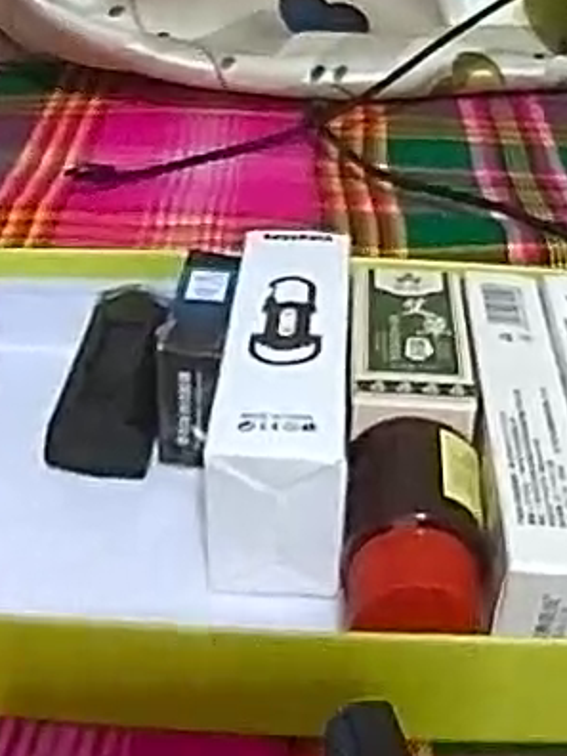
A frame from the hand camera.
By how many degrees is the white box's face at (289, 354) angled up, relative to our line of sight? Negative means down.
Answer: 58
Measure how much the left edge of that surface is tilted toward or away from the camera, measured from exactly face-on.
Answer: 1° away.
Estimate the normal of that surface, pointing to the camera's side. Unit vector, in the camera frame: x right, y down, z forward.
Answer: (-0.01, -0.83, -0.55)
